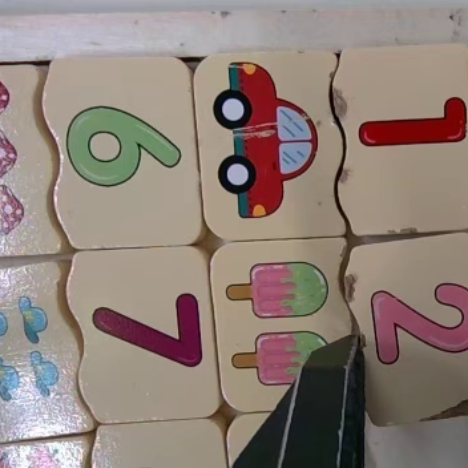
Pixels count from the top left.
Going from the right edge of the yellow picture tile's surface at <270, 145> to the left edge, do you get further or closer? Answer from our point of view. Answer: further
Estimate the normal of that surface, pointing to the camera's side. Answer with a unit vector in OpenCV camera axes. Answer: (-0.21, 0.02, -0.98)
